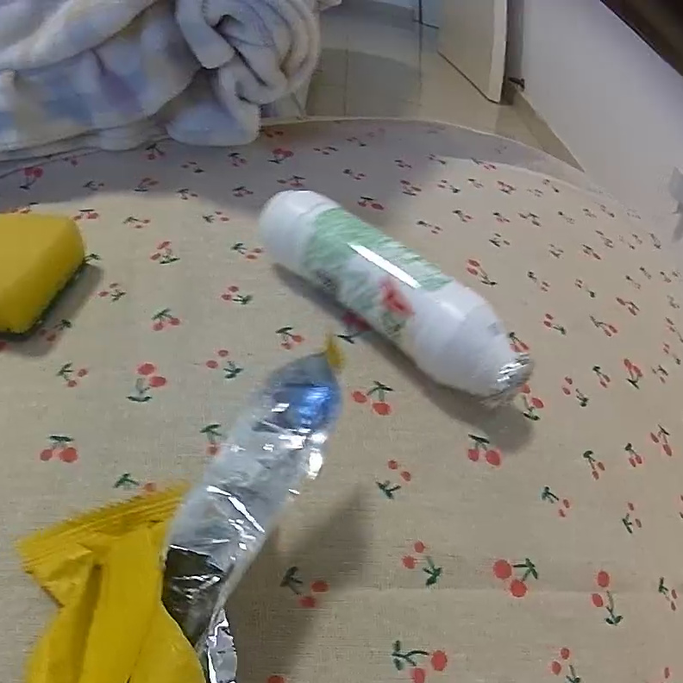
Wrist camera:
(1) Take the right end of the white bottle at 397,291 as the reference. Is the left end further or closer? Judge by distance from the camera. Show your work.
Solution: Ends: left 266,203; right 513,397
Axis, right to left (right, down, forward): (-0.70, -0.59, 0.40)
Result: Further.
